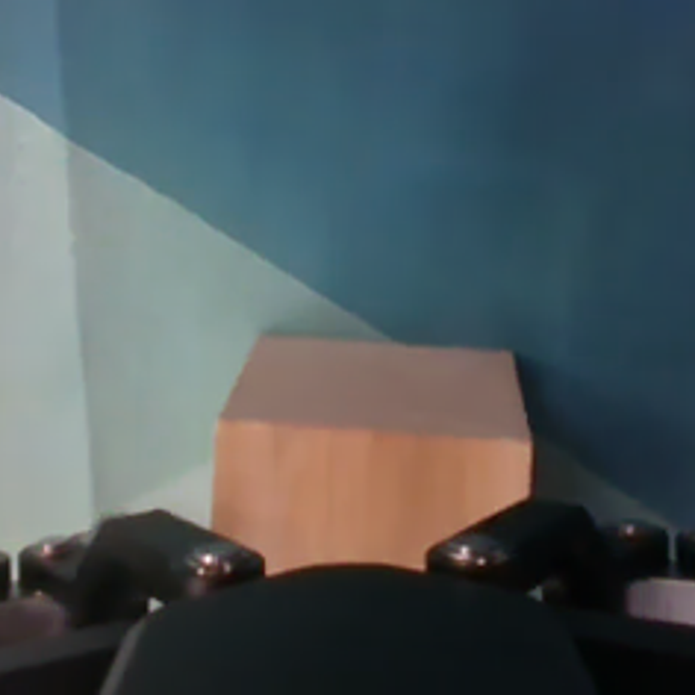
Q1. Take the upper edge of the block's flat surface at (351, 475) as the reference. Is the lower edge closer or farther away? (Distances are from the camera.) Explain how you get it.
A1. Normal (right, down, forward): [-0.07, 0.24, -0.97]
Result: farther away

